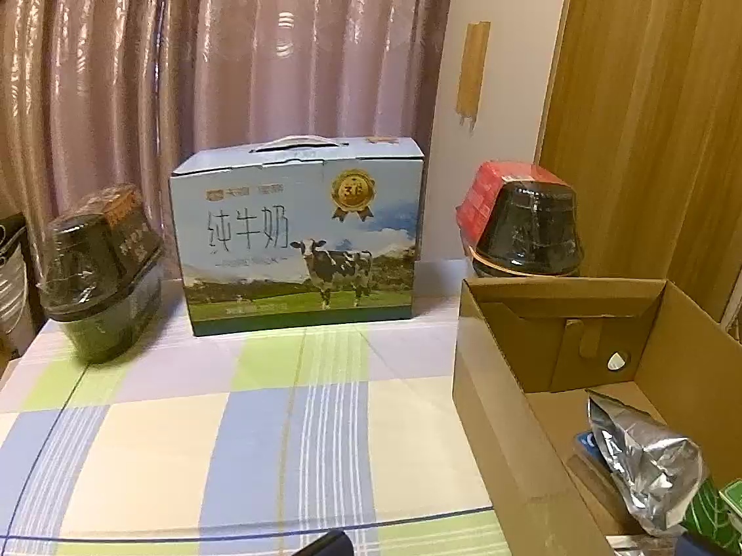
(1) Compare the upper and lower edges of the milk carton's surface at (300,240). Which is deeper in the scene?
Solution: the lower edge
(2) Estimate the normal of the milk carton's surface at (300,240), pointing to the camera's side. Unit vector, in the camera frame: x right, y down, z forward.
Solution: x=0.06, y=0.43, z=-0.90
